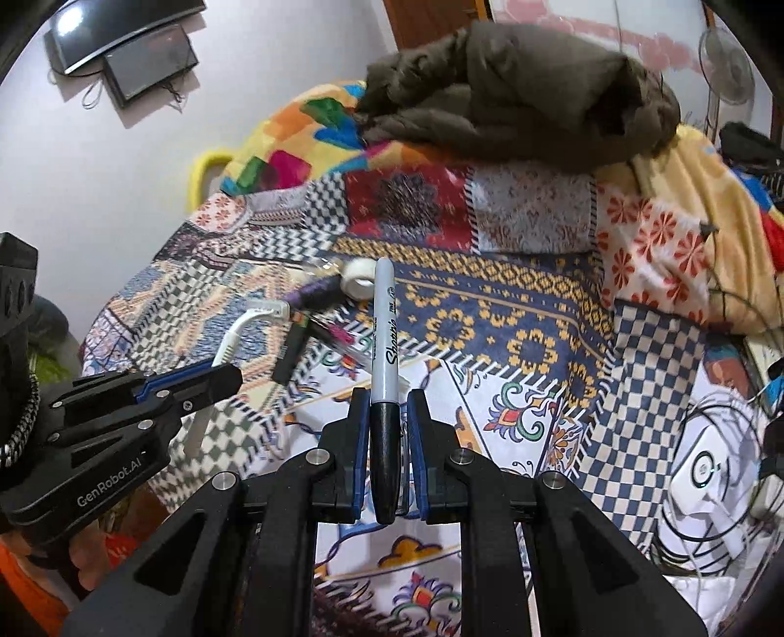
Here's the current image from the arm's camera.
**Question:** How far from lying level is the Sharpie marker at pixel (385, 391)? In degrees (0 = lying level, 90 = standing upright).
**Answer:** 3 degrees

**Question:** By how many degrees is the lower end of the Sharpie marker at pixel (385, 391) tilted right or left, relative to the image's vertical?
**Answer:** 0 degrees

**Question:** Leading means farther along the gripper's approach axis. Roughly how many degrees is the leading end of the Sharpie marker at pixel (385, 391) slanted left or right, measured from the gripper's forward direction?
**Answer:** 0 degrees

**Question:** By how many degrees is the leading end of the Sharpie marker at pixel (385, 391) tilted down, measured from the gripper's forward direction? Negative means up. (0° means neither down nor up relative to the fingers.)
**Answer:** -35

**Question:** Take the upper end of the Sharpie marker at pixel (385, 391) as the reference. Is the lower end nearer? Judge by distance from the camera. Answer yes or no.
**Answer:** yes

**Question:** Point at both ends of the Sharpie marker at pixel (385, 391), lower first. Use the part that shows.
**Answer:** (385, 524) and (385, 257)

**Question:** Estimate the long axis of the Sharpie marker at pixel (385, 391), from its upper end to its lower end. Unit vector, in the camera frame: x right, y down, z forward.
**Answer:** x=0.01, y=0.75, z=-0.66

